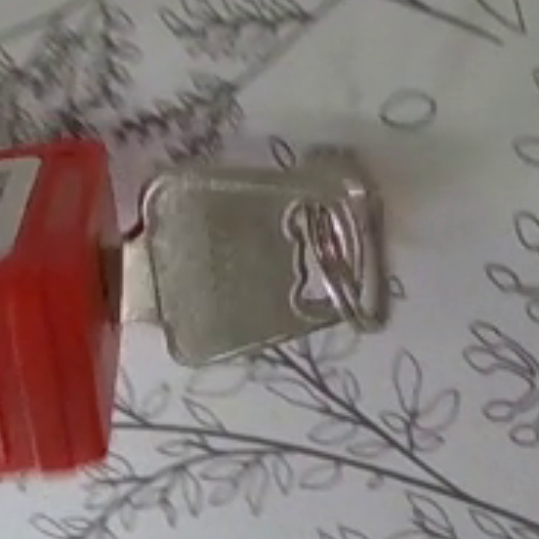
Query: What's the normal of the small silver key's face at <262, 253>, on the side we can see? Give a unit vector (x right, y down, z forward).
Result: x=-0.25, y=0.29, z=-0.93
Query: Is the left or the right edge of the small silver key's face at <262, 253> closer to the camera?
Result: right
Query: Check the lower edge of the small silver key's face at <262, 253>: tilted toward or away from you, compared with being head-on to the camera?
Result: away
